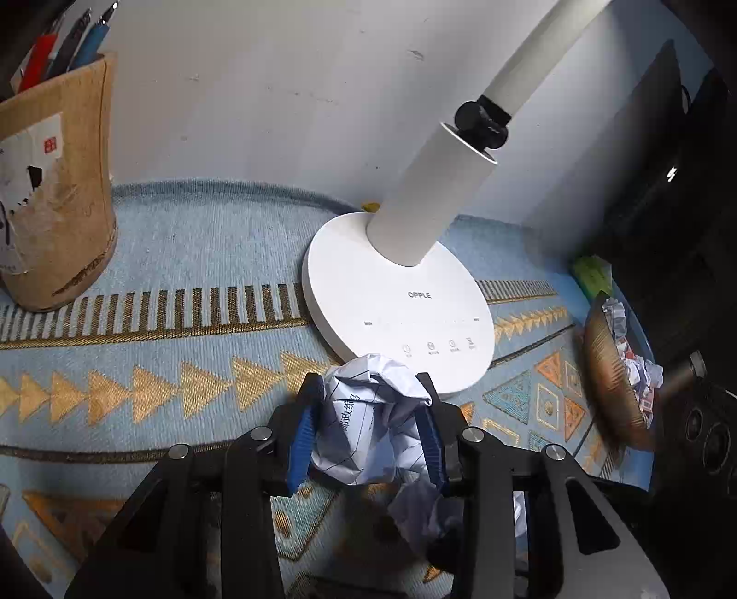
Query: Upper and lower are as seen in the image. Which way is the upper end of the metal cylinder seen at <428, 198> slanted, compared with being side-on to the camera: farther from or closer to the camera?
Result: closer
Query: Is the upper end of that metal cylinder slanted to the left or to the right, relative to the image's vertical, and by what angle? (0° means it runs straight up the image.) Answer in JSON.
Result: {"direction": "right", "degrees": 37}
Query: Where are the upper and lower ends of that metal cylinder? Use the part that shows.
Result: <472, 141> and <384, 256>
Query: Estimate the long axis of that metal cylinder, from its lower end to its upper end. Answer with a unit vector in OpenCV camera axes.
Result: x=0.45, y=-0.56, z=-0.69
